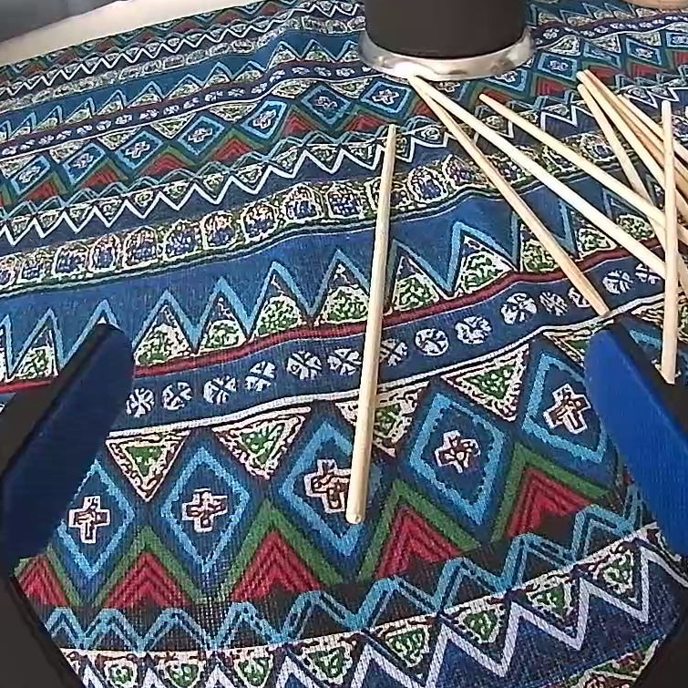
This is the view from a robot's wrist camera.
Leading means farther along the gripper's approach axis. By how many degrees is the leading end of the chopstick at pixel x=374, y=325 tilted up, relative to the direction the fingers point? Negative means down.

21

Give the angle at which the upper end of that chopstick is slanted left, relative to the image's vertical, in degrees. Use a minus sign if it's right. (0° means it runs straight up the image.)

-5

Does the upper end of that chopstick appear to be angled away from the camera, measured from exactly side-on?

Yes

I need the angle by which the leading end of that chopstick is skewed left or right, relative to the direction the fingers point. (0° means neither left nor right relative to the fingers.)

6° right

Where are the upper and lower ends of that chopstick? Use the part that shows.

x=390, y=124 and x=354, y=523

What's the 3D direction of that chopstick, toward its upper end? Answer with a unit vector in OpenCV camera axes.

[0.11, -0.80, 0.59]

